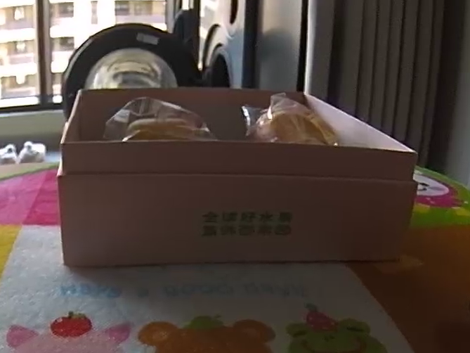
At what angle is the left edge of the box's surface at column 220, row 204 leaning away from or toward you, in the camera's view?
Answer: 12° toward me
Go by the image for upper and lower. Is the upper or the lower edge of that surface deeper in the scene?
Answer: the lower edge
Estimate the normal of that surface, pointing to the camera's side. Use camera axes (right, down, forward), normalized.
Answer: [0.22, 0.29, -0.93]
